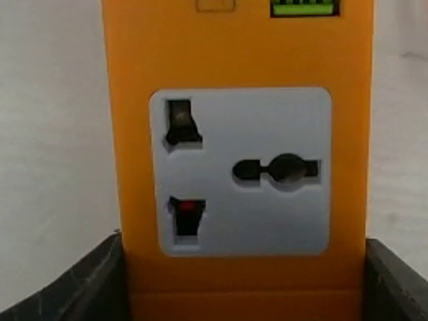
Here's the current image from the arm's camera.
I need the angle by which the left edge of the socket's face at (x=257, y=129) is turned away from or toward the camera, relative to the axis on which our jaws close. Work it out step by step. Normal (right, down, forward): [-0.05, 0.29, -0.96]
Line between the fingertips: [1.00, 0.00, -0.06]
Result: 0 degrees
